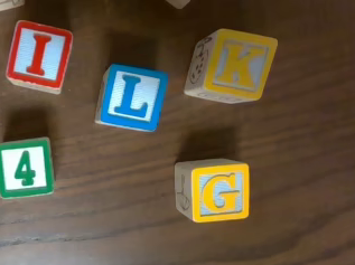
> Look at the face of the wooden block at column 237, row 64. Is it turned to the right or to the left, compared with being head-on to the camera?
to the right
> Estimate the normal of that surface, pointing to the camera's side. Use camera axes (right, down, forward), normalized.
x=0.28, y=0.02, z=-0.96
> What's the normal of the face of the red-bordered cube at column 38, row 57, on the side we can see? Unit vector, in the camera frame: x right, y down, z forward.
x=0.30, y=0.02, z=-0.95
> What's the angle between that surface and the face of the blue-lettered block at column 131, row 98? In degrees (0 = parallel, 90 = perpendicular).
1 degree
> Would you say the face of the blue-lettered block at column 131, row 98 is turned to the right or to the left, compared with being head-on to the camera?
to the right
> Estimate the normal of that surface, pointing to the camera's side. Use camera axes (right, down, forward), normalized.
x=0.29, y=0.01, z=-0.96
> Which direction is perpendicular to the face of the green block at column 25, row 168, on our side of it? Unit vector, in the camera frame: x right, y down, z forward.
x=0.30, y=0.02, z=-0.95
